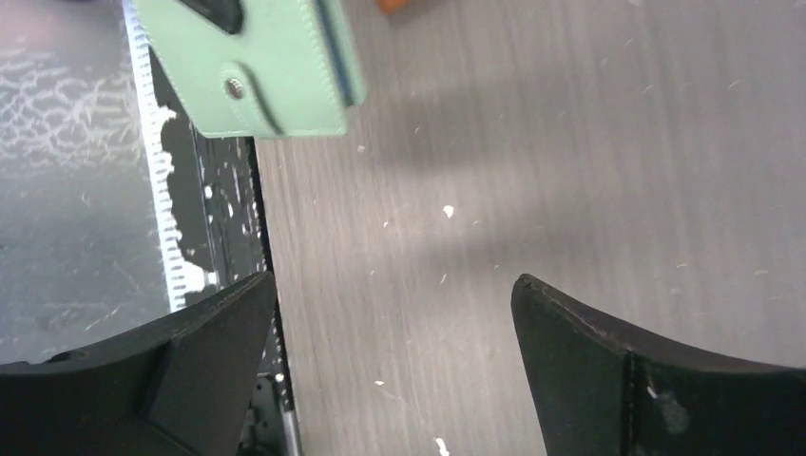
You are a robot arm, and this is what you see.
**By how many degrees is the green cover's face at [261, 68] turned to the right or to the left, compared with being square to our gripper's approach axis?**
left by 30 degrees

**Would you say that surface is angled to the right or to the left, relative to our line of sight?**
left

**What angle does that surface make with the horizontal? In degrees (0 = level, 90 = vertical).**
36 degrees

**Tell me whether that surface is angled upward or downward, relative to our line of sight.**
down

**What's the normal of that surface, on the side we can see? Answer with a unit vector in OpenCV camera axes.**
(-0.47, 0.52, -0.71)

